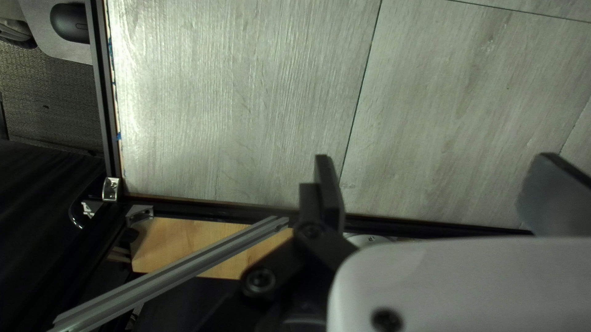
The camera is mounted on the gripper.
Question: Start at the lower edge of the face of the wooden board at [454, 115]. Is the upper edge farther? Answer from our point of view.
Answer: no

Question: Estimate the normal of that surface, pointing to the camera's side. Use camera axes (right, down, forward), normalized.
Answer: x=0.04, y=0.46, z=-0.89

